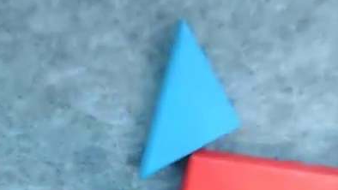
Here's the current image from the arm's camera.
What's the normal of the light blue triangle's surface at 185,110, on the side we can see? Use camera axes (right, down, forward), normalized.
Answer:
(0.06, 0.20, -0.98)
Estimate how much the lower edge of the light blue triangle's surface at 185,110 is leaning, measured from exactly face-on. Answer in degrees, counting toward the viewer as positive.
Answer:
-14
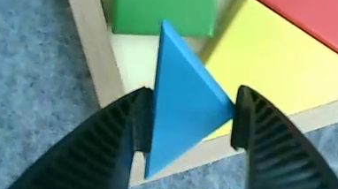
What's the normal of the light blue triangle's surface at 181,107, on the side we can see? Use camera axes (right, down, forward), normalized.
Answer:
(-0.04, 0.42, -0.91)
